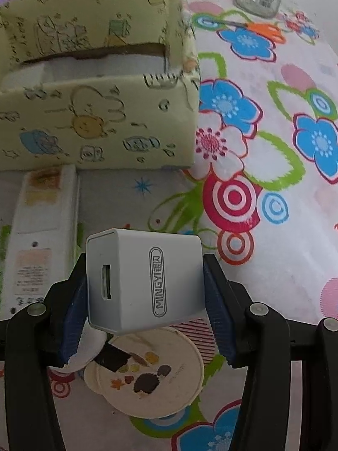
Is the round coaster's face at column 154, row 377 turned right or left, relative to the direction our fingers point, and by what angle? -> 0 deg
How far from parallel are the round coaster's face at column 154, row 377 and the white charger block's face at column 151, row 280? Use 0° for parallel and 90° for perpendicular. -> 32 deg
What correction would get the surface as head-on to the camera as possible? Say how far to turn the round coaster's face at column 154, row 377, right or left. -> turn it left by 1 deg
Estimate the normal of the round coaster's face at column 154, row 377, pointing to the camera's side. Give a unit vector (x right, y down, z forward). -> [0.08, -0.29, -0.96]
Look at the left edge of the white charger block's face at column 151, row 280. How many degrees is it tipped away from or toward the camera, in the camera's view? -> toward the camera by 33 deg
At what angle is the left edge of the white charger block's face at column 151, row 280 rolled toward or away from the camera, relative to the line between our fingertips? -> toward the camera by 32 deg
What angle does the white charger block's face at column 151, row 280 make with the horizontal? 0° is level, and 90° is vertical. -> 33 deg
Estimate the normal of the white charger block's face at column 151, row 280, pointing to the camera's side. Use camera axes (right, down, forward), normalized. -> [0.59, -0.26, -0.76]
